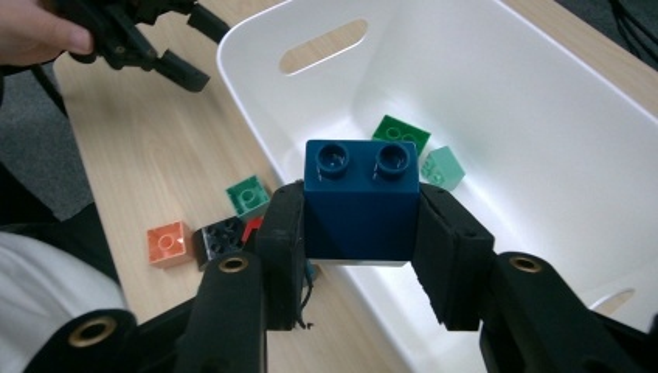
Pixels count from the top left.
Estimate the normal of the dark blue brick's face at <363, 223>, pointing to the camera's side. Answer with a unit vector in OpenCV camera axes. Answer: [-0.06, 0.38, -0.92]
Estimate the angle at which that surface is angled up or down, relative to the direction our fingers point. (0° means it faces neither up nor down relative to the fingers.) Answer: Down by 4 degrees
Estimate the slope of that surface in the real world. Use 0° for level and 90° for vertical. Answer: 49 degrees
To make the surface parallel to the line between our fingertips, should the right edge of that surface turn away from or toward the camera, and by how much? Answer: Turn it away from the camera by 4 degrees
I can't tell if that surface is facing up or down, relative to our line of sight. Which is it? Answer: Down
